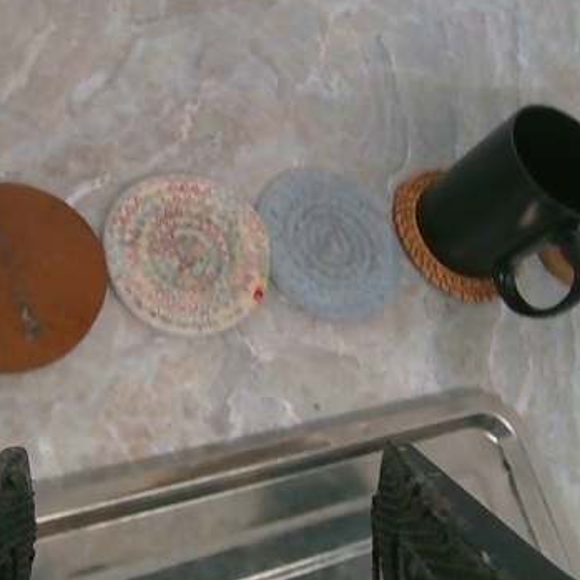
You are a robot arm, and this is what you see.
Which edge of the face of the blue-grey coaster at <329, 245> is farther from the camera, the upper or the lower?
Upper.
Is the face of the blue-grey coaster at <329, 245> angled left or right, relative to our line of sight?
Right.
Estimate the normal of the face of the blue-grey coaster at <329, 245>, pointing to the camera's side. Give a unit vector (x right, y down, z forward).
(0.42, -0.37, -0.83)
